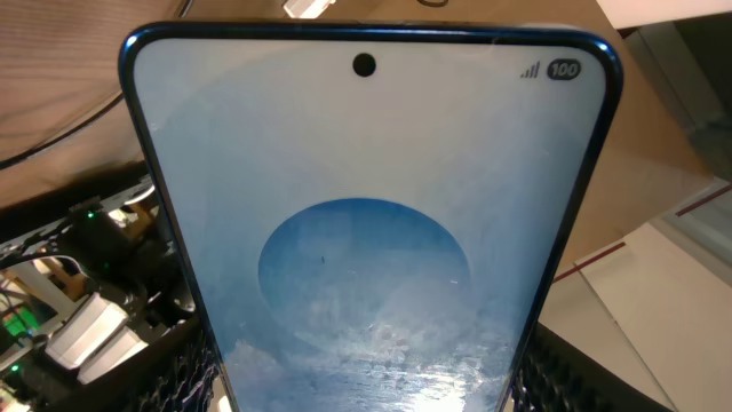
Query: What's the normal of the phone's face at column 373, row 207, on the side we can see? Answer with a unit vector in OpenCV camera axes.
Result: [-0.04, 0.47, -0.88]
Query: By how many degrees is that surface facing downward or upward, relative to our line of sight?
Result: down by 28°
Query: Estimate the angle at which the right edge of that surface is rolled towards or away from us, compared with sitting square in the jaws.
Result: towards by 2°
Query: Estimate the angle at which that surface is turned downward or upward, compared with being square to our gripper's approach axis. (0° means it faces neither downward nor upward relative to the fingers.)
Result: down by 2°
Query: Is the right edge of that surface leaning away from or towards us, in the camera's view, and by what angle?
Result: towards by 1°
